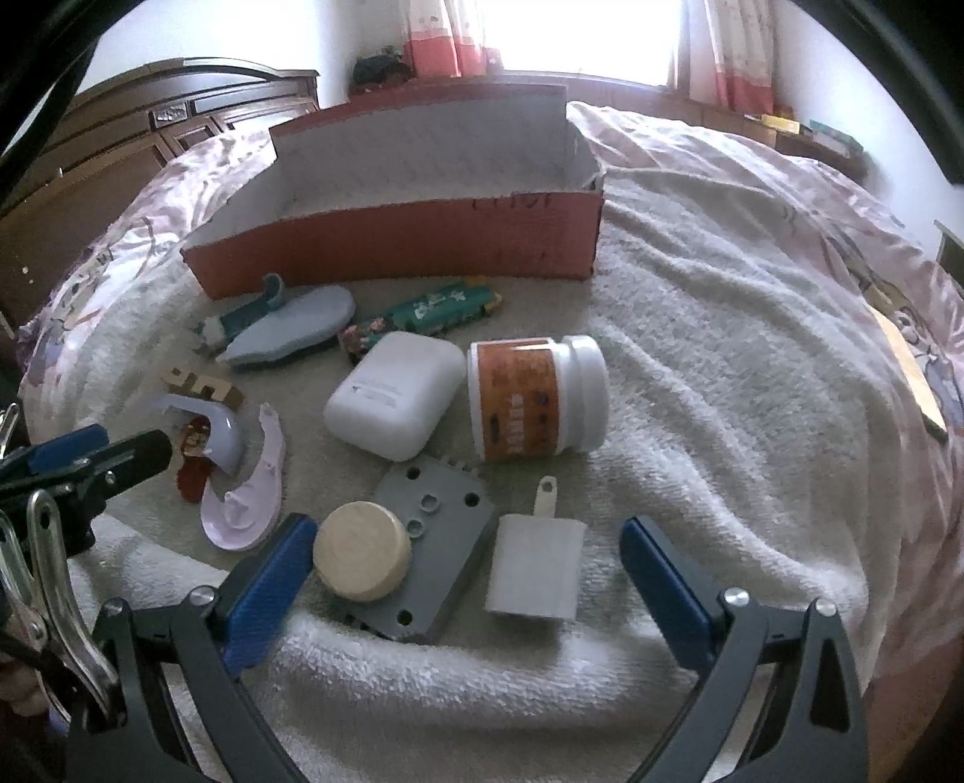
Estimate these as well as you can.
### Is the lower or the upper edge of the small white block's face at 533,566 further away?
Upper

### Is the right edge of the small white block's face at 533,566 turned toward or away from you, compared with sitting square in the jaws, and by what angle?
Toward by 6 degrees

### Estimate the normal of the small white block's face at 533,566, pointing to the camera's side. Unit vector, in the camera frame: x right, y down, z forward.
(-0.07, -0.59, -0.80)

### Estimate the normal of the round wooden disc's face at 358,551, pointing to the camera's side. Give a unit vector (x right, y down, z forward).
(-0.09, -0.55, -0.83)

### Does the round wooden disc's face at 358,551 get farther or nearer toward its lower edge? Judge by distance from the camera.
Nearer

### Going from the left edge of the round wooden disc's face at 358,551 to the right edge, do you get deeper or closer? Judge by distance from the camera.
Closer

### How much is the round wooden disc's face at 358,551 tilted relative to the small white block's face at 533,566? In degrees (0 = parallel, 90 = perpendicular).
4 degrees

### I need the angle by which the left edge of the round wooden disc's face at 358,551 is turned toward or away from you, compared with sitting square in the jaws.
Away by 8 degrees

